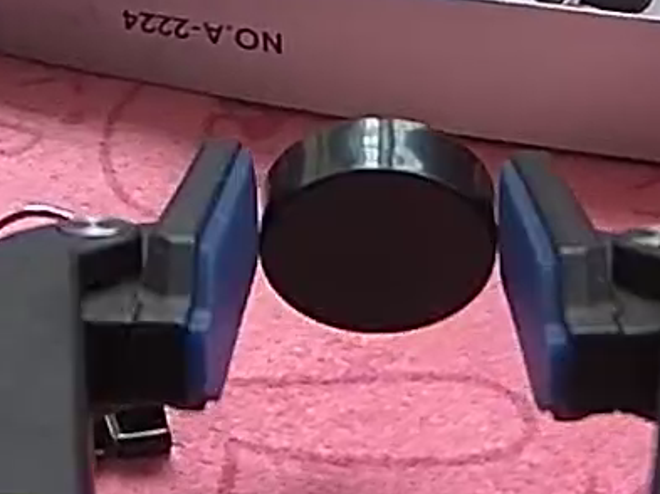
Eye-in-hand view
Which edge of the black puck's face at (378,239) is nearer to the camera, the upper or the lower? Upper.
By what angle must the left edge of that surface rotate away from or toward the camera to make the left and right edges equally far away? Turn it toward the camera by 4 degrees.
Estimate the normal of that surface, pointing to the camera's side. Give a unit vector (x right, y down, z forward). [-0.09, 0.58, -0.81]
